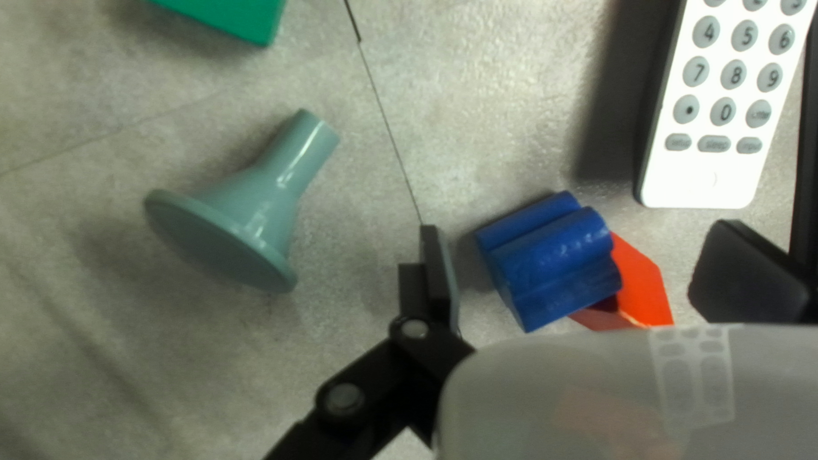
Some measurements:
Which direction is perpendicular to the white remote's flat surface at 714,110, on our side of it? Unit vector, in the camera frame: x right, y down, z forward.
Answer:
[0.17, 0.33, -0.93]
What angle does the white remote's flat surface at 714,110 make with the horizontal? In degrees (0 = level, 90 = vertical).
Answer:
4 deg
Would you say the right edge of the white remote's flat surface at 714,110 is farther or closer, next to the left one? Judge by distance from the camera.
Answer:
farther
